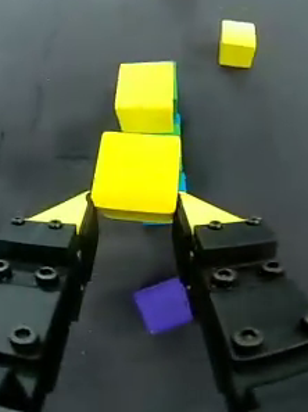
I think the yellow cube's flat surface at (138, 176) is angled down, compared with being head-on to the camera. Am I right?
no
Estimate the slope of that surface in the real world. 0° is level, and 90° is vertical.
2°
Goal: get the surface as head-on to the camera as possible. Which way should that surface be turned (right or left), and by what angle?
turn it right by 4°
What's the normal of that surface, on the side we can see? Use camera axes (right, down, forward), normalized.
(-0.02, -0.17, -0.99)
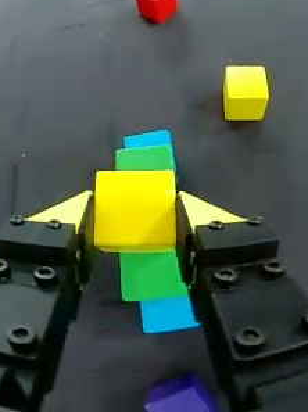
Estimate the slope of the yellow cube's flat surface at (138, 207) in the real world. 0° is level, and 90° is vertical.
10°
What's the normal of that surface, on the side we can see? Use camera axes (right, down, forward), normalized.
(0.02, -0.35, -0.94)
